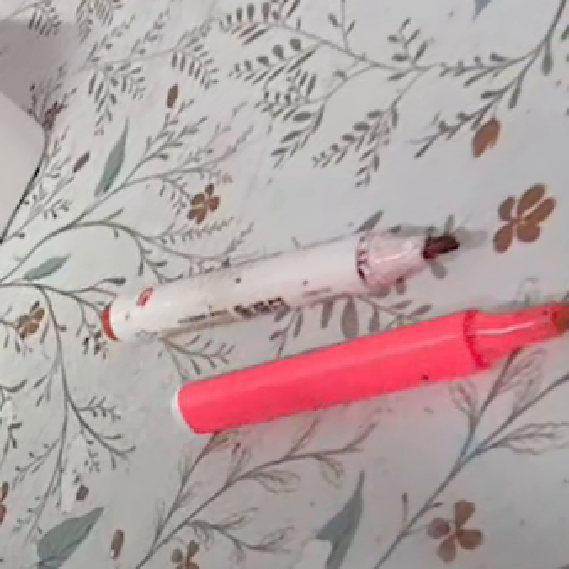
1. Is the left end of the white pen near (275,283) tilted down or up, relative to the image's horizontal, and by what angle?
down by 12 deg
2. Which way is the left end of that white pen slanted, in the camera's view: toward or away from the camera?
away from the camera
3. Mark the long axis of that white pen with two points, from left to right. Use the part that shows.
(100,320) and (462,243)
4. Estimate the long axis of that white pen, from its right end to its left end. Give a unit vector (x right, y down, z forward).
(-0.79, 0.14, 0.60)
